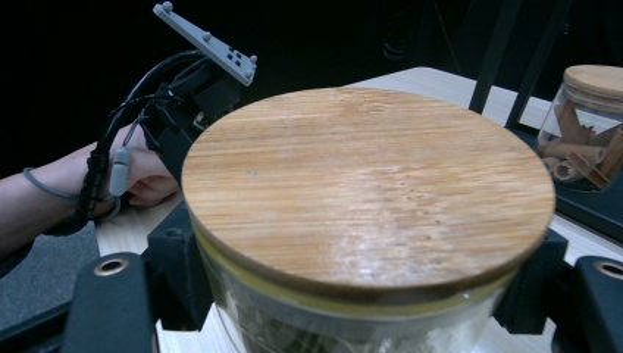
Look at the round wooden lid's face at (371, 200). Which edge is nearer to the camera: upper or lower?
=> The lower edge
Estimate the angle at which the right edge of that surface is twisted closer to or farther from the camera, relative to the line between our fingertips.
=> 0 degrees
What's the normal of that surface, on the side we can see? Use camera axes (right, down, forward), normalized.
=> [0.02, -0.78, -0.63]
